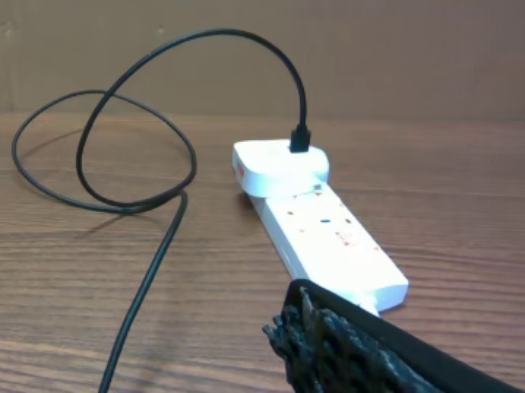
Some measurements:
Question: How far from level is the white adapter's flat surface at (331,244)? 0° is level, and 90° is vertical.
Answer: 2 degrees

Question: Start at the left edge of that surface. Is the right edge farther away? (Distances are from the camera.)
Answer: yep

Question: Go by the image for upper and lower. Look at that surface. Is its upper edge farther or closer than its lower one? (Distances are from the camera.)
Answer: farther

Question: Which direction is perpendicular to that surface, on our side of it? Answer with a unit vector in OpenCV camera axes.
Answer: x=0.16, y=-0.82, z=-0.55

